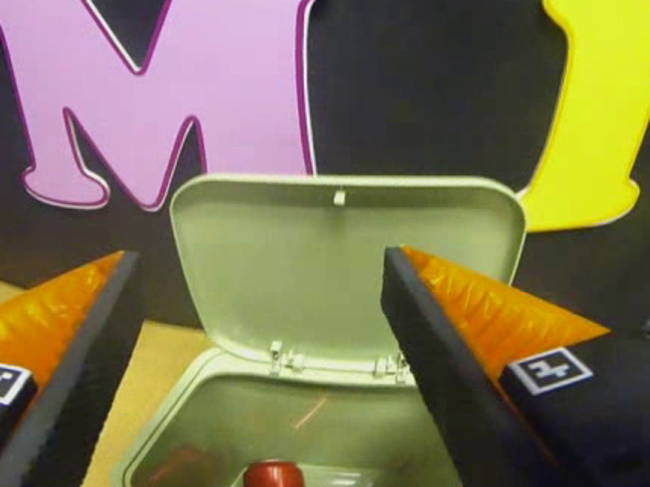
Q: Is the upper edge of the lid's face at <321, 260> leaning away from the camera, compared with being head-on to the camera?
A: no
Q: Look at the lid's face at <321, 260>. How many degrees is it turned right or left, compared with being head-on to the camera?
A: 11° left
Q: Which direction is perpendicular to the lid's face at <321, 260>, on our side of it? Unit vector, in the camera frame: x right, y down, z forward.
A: (-0.14, 0.65, -0.75)
